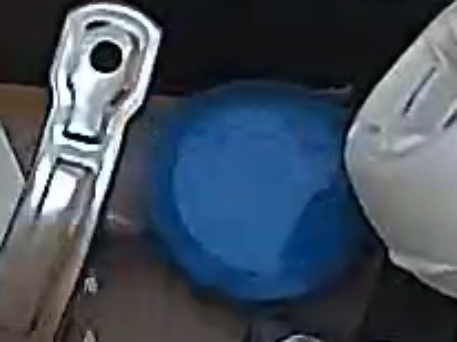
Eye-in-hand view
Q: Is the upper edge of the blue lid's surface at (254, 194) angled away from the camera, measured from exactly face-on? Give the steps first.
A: Normal (right, down, forward): x=0.06, y=-0.40, z=-0.91
Result: yes
